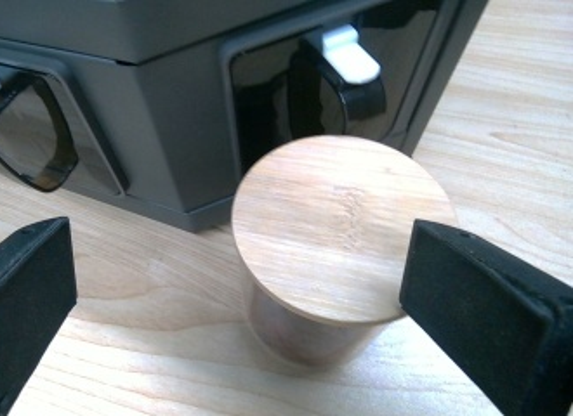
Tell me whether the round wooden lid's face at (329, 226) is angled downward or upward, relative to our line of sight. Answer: Upward
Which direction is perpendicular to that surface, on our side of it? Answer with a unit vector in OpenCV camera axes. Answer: x=0.05, y=-0.53, z=-0.84
